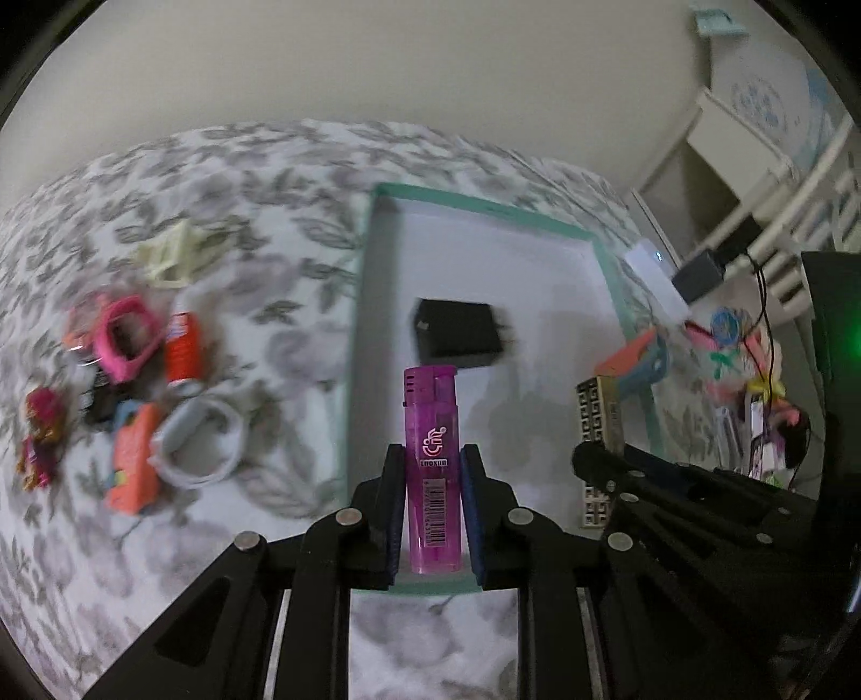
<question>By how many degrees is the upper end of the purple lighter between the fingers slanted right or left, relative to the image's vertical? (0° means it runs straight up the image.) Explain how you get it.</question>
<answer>Ends: upper (x=431, y=365); lower (x=433, y=573)
Result: 1 degree left.</answer>
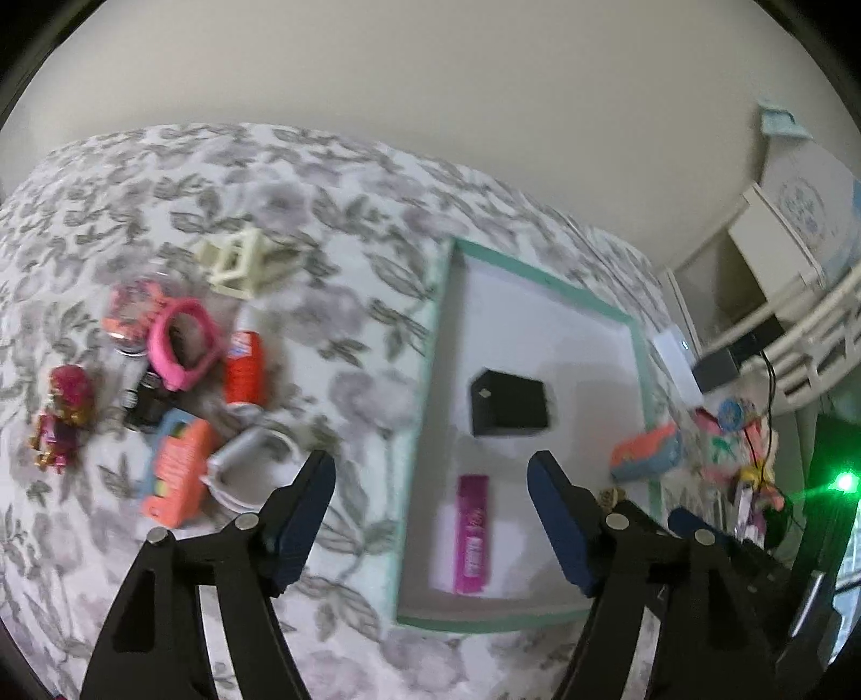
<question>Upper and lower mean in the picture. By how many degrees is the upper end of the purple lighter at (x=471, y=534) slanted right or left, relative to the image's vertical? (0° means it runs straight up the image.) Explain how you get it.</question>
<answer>Ends: upper (x=471, y=475); lower (x=471, y=593)
Result: 0 degrees.</answer>
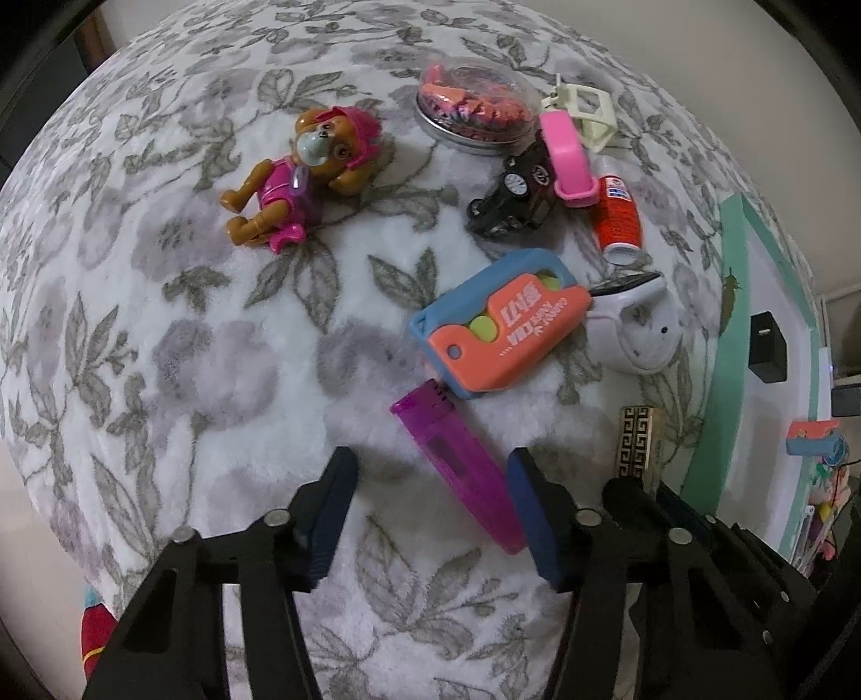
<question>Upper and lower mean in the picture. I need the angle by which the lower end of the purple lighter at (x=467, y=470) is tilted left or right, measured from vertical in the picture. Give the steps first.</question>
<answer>Ends: lower (x=522, y=548); upper (x=412, y=390)
Result: 35 degrees right.</answer>
